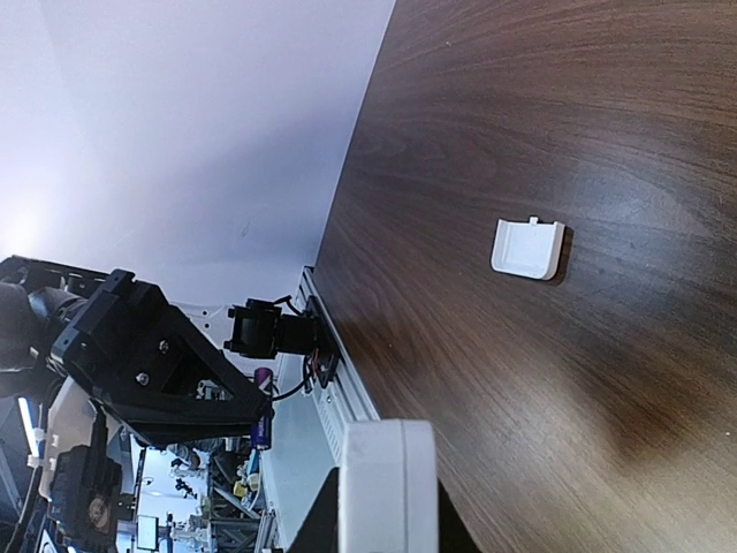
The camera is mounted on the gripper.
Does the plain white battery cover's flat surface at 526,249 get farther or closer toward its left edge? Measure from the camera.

farther

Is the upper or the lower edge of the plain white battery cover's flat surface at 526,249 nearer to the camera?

lower

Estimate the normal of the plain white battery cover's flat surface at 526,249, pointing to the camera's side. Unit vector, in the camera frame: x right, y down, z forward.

[-0.90, -0.18, -0.40]

